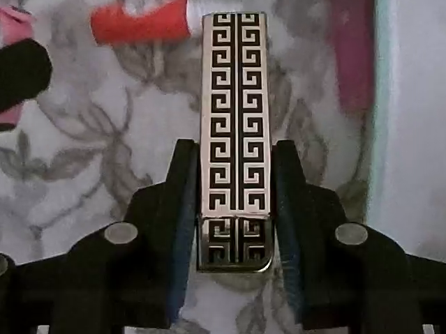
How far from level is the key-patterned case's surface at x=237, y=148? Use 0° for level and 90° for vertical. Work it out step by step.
Normal (right, down, forward): (-0.04, -0.30, -0.95)
Up: (-0.35, -0.03, -0.94)
Result: 24 degrees.
